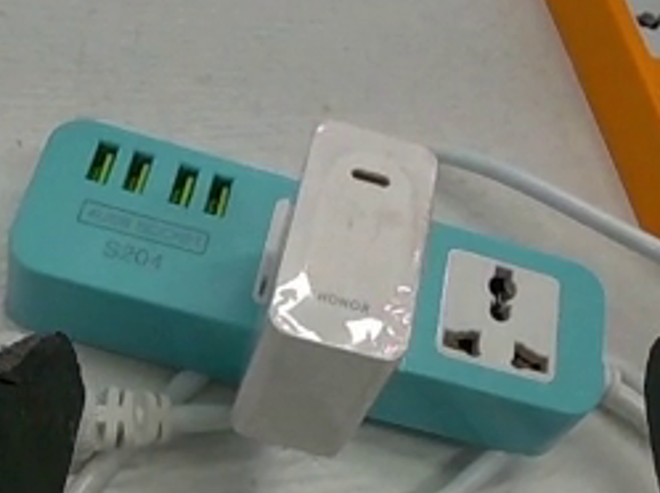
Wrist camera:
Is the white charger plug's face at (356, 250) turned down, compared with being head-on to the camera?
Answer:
no
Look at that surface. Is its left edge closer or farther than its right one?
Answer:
closer
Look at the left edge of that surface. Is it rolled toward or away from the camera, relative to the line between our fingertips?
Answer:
toward
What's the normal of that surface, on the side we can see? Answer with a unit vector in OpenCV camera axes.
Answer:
x=0.22, y=-0.51, z=-0.83
